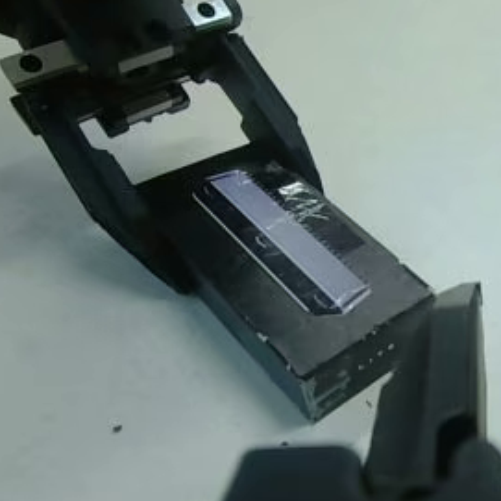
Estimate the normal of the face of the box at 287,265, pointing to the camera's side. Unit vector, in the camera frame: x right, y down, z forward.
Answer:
[-0.24, -0.70, -0.67]
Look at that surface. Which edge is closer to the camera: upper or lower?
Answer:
the lower edge
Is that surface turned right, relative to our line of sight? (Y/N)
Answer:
N
